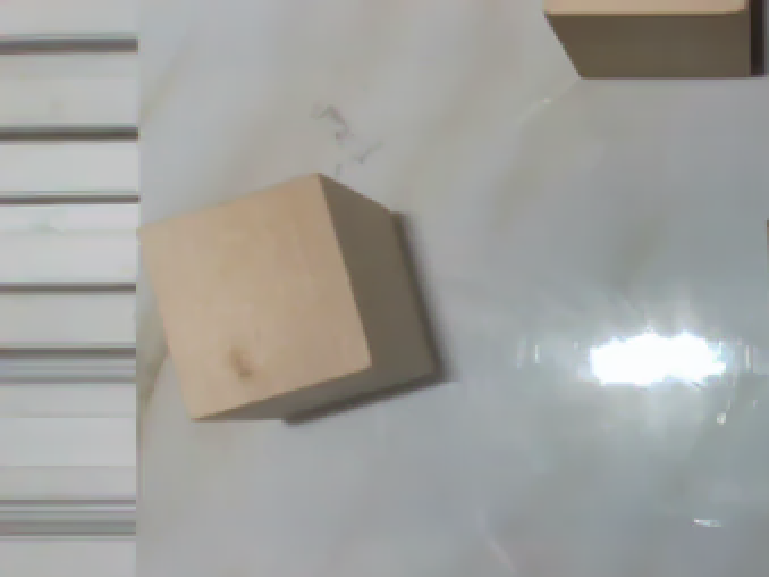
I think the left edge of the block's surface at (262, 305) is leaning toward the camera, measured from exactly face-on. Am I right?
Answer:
no
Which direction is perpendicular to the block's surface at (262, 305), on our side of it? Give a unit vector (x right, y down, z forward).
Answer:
x=-0.35, y=-0.12, z=-0.93
